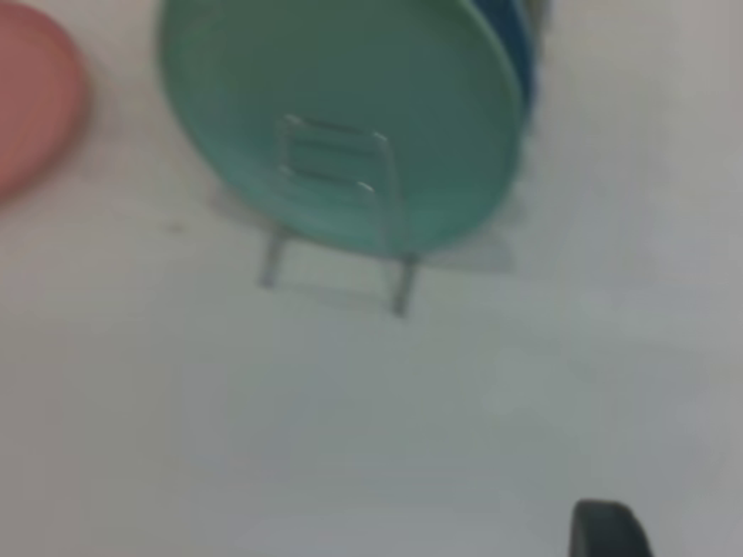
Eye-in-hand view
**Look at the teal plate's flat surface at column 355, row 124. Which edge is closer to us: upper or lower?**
Upper.

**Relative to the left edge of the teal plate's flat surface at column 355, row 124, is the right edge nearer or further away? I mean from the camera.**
Nearer.

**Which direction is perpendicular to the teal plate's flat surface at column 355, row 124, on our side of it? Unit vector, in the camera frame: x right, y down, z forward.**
[-0.24, 0.70, -0.67]

